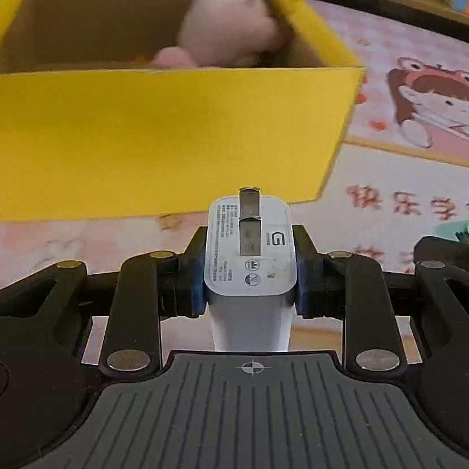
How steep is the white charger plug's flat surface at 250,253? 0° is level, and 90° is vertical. 11 deg
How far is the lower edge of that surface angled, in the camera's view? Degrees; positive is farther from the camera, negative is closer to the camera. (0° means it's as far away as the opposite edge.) -39
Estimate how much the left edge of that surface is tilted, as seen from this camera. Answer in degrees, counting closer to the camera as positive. -2
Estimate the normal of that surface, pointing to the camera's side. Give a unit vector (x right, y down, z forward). x=-0.05, y=-0.66, z=-0.75
